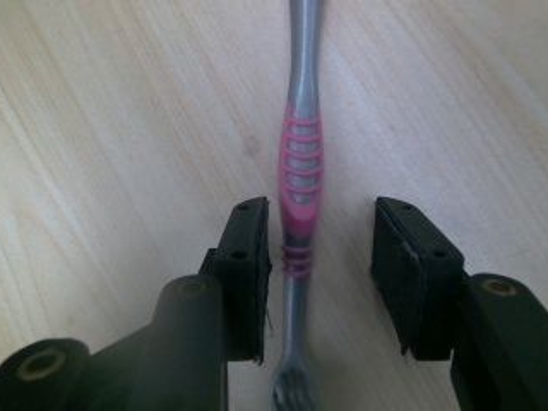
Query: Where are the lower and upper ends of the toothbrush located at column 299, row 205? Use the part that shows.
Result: column 291, row 409 and column 306, row 0
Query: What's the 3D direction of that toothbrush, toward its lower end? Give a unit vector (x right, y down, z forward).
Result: x=-0.04, y=1.00, z=0.00
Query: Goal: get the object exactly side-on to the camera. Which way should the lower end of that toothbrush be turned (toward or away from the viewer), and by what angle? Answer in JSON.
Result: {"turn": "none", "degrees": 0}
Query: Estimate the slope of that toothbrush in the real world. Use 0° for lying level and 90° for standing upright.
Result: 1°
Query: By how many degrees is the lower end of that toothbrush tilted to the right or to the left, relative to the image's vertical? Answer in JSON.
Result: {"direction": "left", "degrees": 2}
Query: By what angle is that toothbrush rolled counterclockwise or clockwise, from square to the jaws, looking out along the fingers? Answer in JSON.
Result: {"direction": "CW", "degrees": 2}
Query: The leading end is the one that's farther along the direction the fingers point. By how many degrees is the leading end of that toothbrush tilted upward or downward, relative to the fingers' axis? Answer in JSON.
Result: {"direction": "up", "degrees": 72}
